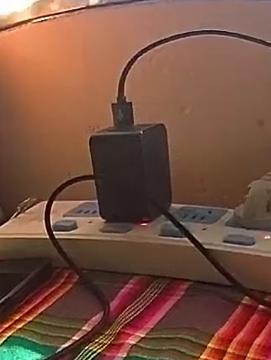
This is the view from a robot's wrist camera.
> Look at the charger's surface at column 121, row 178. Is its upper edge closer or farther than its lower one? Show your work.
Normal (right, down, forward): [-0.33, 0.28, -0.90]
Result: Closer.
